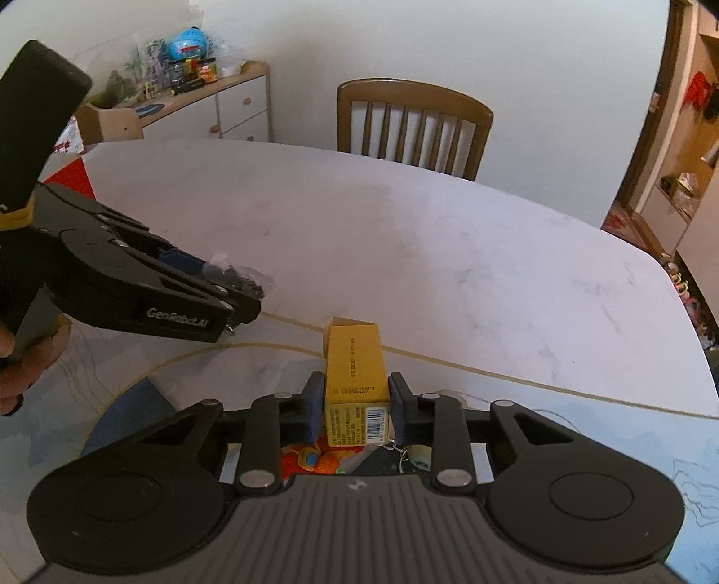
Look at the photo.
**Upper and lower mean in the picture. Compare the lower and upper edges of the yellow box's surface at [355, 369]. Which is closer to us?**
The lower edge.

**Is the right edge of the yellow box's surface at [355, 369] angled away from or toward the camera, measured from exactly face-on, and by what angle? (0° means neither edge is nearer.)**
0 deg.

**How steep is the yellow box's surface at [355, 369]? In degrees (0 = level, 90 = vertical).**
25 deg.

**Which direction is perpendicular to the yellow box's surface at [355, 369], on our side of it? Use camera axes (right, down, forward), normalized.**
[0.00, -0.93, -0.37]

